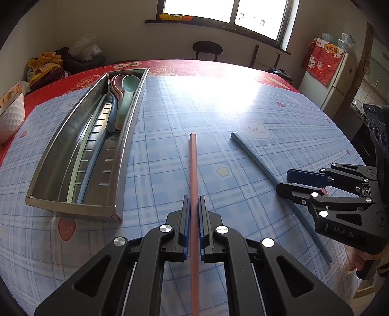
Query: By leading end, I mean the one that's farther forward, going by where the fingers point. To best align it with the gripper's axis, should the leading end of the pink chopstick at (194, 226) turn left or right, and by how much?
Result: 0°
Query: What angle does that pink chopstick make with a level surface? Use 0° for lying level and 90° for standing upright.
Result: 1°
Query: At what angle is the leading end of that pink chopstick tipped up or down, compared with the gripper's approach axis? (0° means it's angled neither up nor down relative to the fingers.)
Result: 36° up
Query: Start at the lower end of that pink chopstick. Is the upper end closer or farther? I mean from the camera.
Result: Farther
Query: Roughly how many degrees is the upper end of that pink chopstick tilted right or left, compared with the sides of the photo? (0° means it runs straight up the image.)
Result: 1° left
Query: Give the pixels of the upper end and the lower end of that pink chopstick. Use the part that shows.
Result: (193, 132) and (195, 315)
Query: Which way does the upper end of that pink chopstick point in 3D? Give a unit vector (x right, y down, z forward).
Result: x=-0.01, y=-0.77, z=0.64
